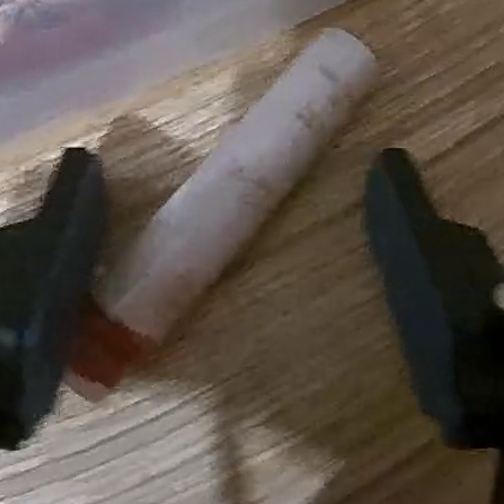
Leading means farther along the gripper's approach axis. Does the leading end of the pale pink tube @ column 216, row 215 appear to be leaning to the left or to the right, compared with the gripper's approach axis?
right
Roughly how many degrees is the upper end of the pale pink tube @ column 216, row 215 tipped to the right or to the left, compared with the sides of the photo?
right by 40 degrees
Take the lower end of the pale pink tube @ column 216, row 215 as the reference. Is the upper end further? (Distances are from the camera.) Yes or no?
yes
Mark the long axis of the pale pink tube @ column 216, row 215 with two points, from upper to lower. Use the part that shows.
column 357, row 38 and column 68, row 384
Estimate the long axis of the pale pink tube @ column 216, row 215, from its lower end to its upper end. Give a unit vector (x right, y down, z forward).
(0.59, -0.77, 0.26)
